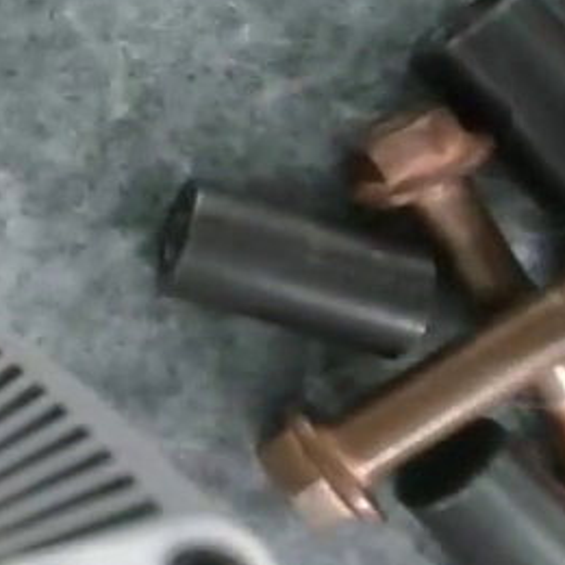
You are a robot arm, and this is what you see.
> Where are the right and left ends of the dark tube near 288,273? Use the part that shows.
430,318 and 161,234
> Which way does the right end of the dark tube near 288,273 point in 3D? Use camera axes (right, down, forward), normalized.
[0.93, 0.29, 0.24]
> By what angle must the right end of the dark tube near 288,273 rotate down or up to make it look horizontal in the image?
Turn it up by 17 degrees.
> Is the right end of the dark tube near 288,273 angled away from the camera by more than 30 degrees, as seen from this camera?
No.
